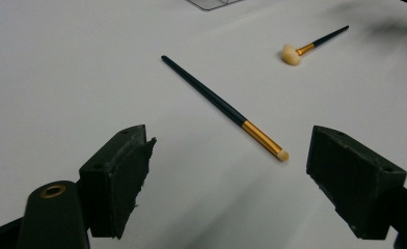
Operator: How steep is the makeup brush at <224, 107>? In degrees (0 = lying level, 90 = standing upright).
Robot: 1°
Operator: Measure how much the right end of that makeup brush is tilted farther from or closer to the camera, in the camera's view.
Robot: closer by 25°
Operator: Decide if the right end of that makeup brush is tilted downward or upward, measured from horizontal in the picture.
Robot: down
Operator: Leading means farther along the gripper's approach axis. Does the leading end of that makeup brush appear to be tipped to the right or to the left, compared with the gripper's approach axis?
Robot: left
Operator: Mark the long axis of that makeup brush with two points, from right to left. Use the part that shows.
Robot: <287, 159> and <162, 56>
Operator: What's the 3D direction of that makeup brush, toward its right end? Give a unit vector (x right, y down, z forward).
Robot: [0.68, 0.62, -0.40]
